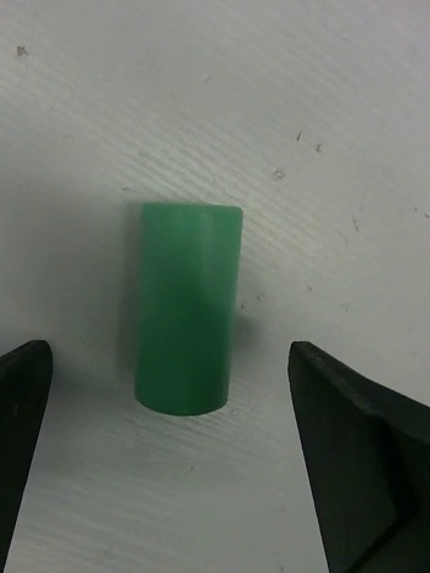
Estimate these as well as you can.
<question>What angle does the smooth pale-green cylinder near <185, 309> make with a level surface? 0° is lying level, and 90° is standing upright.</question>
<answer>1 degree</answer>
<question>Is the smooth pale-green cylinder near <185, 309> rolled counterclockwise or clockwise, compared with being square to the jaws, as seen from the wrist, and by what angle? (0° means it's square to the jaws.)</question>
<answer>counterclockwise by 1 degree</answer>
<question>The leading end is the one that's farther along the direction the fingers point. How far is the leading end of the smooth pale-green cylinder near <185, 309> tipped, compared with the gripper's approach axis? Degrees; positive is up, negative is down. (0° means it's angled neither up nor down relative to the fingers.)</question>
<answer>56</answer>
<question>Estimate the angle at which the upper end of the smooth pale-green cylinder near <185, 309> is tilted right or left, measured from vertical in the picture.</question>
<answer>0 degrees</answer>
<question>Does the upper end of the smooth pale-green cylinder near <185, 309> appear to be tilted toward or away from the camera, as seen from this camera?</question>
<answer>toward</answer>
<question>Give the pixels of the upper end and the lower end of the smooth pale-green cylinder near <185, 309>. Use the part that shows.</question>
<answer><184, 203> and <185, 415></answer>
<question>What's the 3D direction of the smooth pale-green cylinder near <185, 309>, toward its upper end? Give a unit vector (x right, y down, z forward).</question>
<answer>[0.01, -0.97, -0.23]</answer>
